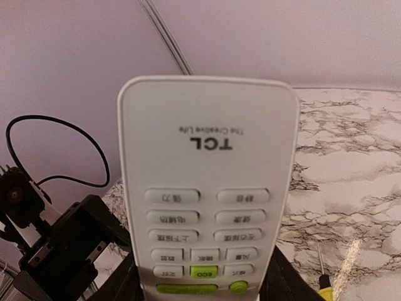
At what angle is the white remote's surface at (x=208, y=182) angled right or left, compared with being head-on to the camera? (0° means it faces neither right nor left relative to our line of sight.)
right by 5°
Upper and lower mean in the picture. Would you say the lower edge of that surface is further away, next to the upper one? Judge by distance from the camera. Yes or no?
yes
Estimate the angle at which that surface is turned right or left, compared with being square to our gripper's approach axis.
right by 1°
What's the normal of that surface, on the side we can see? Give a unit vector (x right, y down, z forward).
(0.04, 0.25, -0.97)
